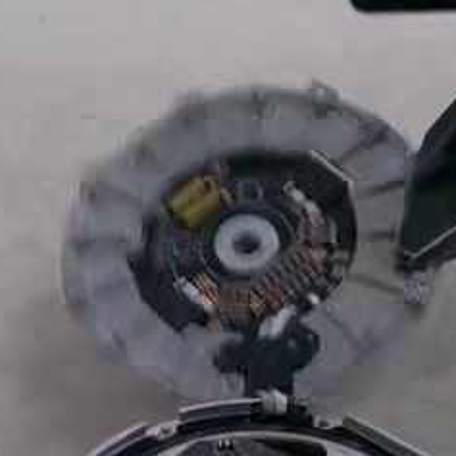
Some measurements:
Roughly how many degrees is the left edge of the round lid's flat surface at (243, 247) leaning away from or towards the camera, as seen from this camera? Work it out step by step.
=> Normal (right, down, forward): [-0.06, -0.34, -0.94]
Result: 3° away
